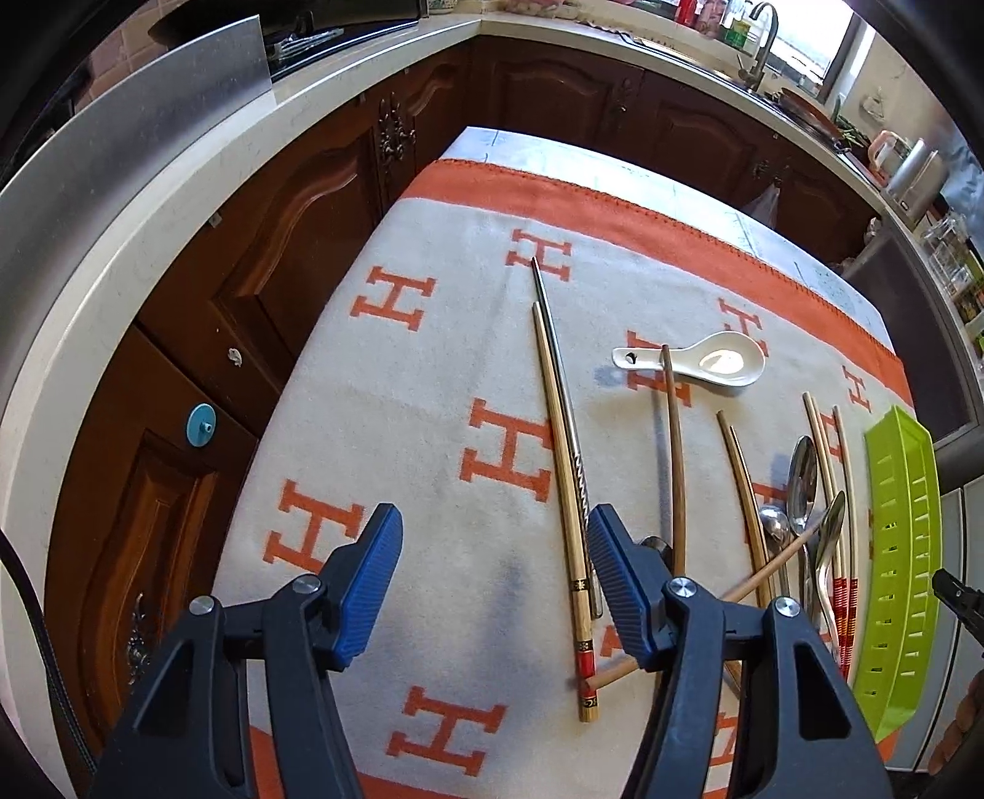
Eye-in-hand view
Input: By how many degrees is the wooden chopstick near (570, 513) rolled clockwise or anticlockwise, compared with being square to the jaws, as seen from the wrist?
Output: Anticlockwise by 6°
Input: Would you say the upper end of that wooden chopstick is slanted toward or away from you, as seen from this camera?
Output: Away
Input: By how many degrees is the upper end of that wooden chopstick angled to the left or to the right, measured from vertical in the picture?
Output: Left by 7°
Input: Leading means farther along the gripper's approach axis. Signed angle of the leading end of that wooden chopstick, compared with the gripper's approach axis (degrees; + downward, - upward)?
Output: -51
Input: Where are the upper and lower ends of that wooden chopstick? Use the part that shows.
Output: (535, 303) and (589, 722)
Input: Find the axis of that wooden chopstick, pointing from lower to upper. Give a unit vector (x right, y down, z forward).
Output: x=-0.08, y=-0.89, z=0.44
